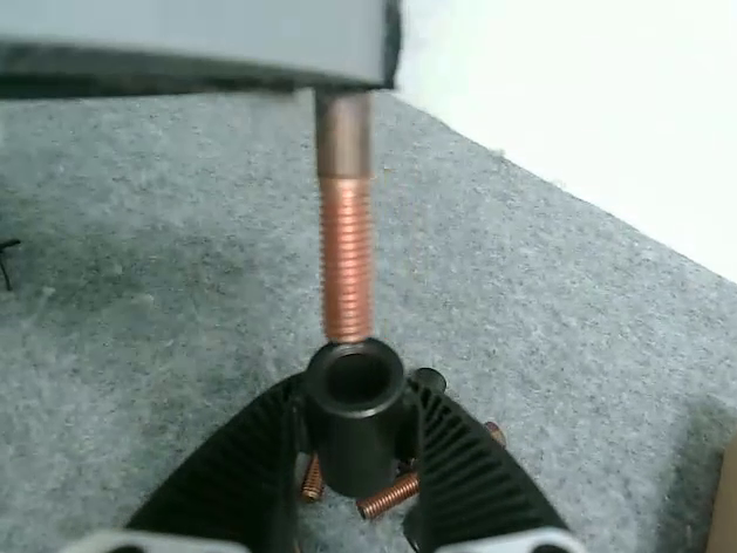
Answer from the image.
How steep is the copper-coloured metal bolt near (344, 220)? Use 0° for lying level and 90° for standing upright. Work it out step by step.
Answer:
Ends: lower (348, 341); upper (340, 92)
Axis, upper to lower (right, down, forward): x=0.02, y=0.96, z=0.28
Up: x=0.17, y=-0.75, z=-0.63
Result: 64°
